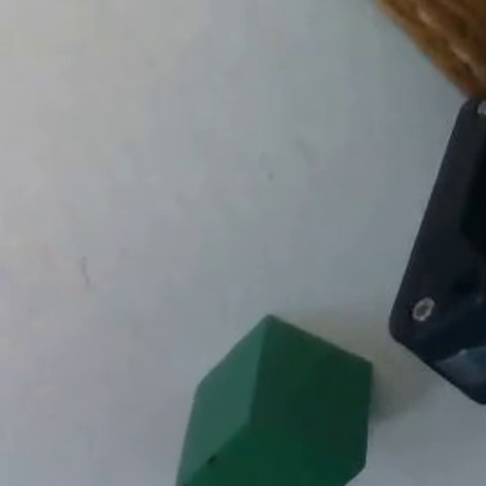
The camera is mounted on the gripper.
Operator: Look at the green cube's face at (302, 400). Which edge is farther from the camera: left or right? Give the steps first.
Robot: Normal (right, down, forward): (0.54, -0.56, -0.63)
Result: Right.
